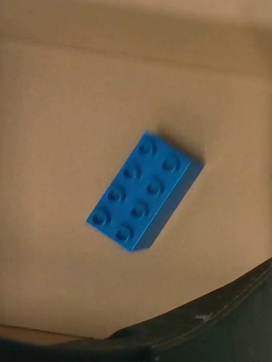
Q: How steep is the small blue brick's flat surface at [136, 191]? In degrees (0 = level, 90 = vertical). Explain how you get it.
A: Normal (right, down, forward): (-0.52, 0.00, -0.85)
Up: (-0.53, -0.01, -0.85)
Result: 0°
